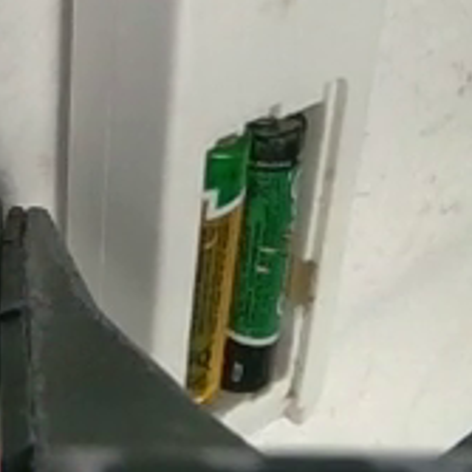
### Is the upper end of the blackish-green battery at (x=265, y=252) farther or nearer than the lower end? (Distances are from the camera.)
nearer

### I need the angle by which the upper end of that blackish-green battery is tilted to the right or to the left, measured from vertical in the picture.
7 degrees right

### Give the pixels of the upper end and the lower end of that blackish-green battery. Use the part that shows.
(x=282, y=112) and (x=247, y=394)

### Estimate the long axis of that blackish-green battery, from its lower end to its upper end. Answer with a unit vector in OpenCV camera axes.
x=0.09, y=-0.79, z=-0.60

